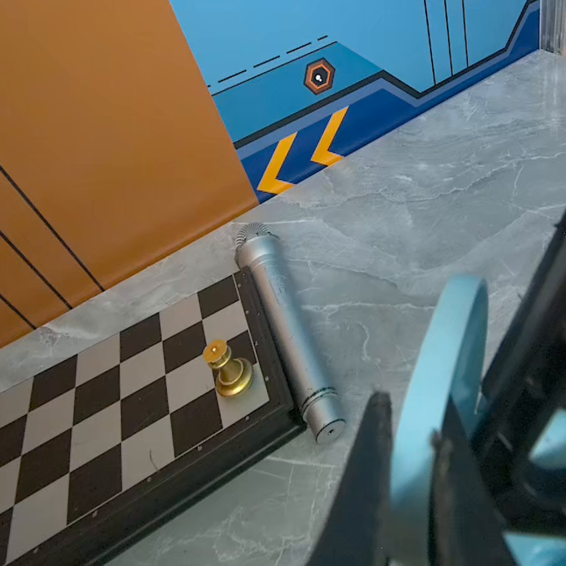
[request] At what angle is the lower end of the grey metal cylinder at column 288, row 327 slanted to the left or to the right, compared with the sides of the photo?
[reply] 21 deg to the right
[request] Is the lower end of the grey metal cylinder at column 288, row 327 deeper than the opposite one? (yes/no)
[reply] no
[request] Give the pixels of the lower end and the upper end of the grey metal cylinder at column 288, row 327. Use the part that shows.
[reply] column 332, row 441 and column 248, row 224
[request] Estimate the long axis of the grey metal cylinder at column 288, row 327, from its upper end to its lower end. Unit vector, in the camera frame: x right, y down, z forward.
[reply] [0.32, 0.69, -0.65]
